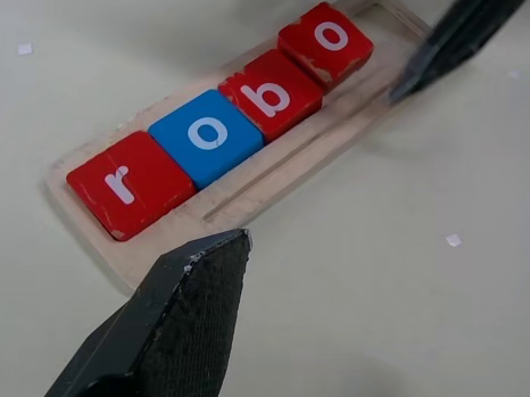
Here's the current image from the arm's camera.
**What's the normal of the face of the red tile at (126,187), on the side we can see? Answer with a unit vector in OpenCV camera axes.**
[-0.03, -0.37, -0.93]

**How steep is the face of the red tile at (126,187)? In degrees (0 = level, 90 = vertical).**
5 degrees

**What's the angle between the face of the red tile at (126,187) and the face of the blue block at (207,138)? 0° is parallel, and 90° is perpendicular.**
2 degrees

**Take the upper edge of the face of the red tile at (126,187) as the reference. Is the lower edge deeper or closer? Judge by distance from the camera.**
closer

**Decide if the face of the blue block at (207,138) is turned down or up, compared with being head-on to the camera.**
up

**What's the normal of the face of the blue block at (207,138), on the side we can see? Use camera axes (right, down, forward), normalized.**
[0.01, -0.39, -0.92]

